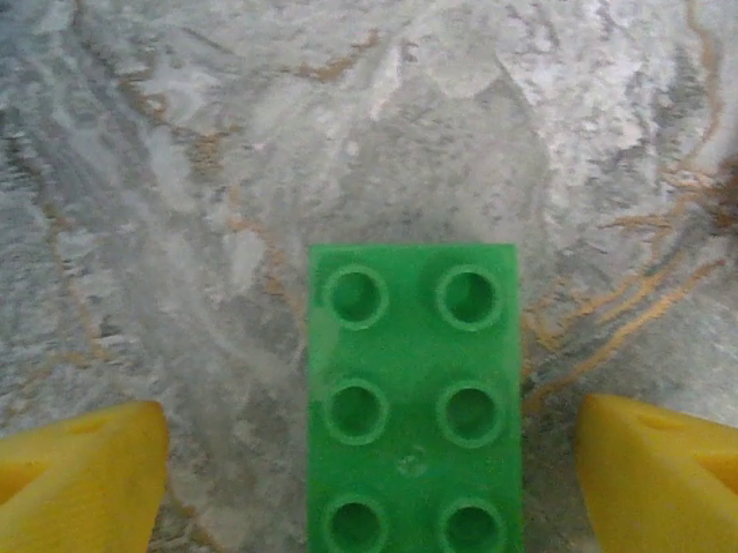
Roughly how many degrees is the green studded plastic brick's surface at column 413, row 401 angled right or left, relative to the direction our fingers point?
left by 2°

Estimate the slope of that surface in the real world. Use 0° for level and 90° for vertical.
2°

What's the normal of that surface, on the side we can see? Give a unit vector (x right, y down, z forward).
(-0.03, 0.01, -1.00)

